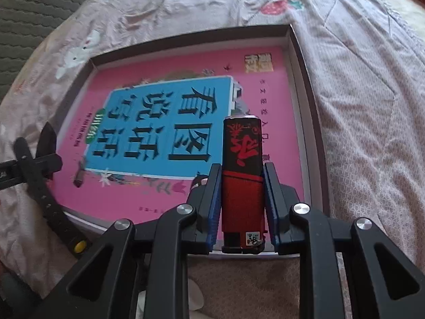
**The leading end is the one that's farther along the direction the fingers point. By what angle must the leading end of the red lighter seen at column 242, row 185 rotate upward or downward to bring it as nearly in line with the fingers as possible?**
Turn it 50 degrees down.

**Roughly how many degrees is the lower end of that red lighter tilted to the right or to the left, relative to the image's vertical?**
2 degrees right.

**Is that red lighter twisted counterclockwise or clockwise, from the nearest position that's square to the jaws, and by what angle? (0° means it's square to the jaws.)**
2 degrees CCW.

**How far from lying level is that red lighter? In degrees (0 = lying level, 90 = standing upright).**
9 degrees.

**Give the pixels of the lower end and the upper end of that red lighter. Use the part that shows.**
column 244, row 254 and column 240, row 116

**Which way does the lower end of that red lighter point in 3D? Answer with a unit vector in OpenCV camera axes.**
x=-0.02, y=0.97, z=-0.22

